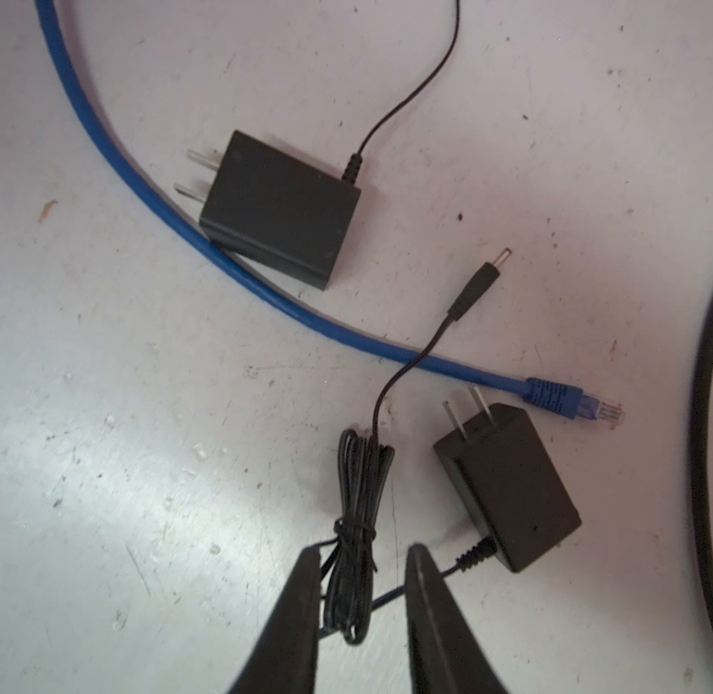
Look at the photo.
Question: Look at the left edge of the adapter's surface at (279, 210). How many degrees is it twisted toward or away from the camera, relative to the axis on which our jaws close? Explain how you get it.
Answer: Normal (right, down, forward): (0.15, 0.00, -0.99)
Line between the fingertips: (1.00, 0.00, 0.01)
Result: toward by 8 deg

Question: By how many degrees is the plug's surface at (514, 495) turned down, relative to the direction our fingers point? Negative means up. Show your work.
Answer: Normal (right, down, forward): (0.16, -0.02, -0.99)
Fingers: (-0.01, -0.45, 0.89)
Result: -28

